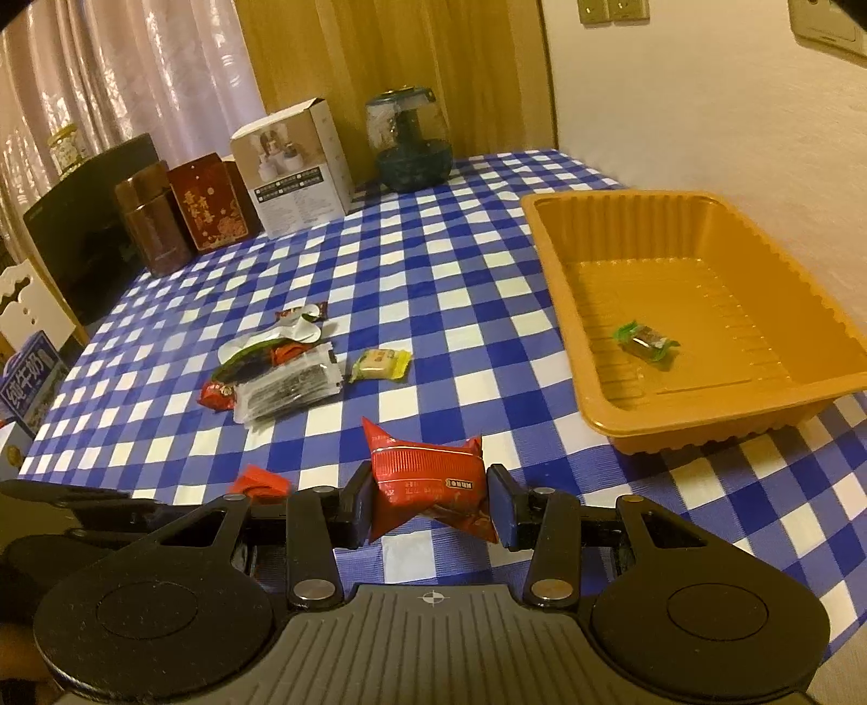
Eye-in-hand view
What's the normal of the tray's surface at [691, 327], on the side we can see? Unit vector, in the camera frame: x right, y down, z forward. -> (-0.19, -0.74, -0.65)
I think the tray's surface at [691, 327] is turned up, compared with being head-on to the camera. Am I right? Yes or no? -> Yes
